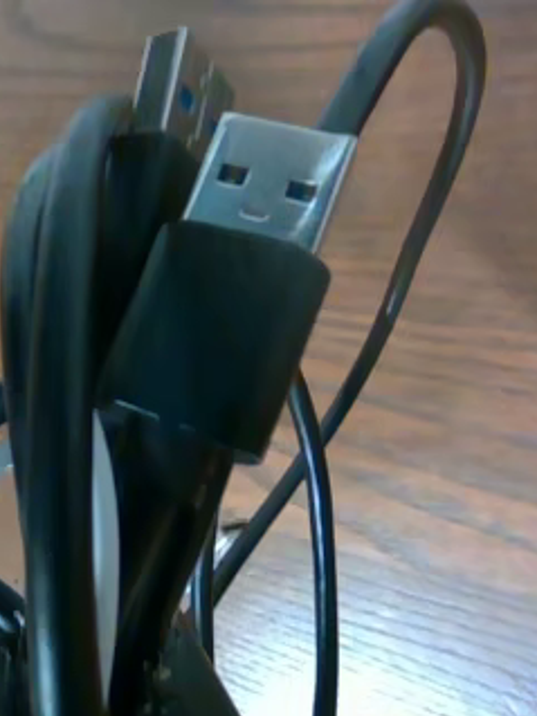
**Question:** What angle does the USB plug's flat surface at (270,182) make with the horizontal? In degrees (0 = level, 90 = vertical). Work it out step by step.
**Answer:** Normal (right, down, forward): x=0.08, y=-0.21, z=-0.97
Up: x=-0.39, y=-0.12, z=-0.92
Result: 28 degrees

